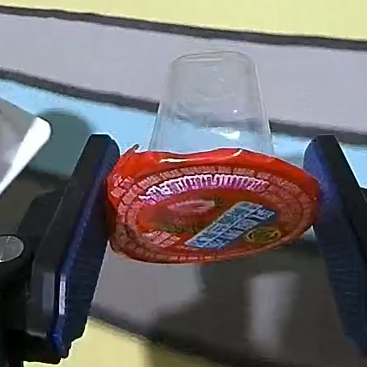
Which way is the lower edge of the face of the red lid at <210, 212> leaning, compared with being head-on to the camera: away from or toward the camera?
Away from the camera
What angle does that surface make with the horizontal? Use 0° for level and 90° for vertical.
71 degrees
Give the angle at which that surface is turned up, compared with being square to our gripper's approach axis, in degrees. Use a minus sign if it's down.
-9
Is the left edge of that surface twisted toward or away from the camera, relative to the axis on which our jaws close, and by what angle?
6 degrees toward the camera
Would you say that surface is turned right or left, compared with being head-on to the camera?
Right
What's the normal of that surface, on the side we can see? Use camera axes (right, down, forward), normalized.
x=0.07, y=0.66, z=-0.74
